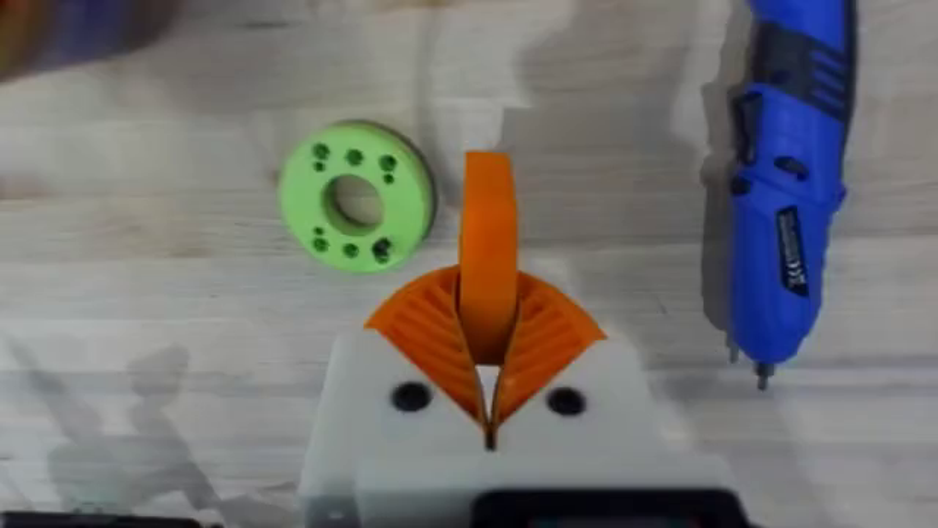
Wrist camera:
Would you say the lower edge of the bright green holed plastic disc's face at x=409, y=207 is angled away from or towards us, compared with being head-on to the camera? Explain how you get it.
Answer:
Normal (right, down, forward): x=-0.12, y=0.42, z=-0.90
Result: away from us
